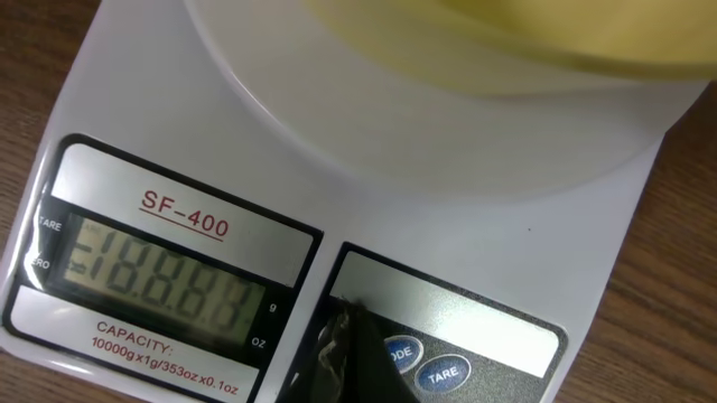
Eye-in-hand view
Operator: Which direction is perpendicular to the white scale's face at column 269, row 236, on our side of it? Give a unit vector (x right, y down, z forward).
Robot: [0.04, 0.10, -0.99]
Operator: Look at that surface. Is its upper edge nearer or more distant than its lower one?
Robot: nearer
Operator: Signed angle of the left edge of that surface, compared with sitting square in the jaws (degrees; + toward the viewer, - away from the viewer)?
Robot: 2
